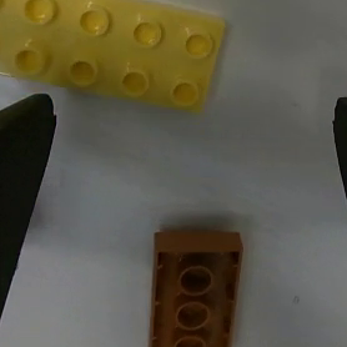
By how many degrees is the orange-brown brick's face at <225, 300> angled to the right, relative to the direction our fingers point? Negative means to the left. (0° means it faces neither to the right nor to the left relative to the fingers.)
4
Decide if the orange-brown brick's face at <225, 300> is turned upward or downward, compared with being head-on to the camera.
Downward
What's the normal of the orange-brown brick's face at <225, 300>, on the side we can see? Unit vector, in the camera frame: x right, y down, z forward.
x=-0.02, y=0.48, z=-0.88
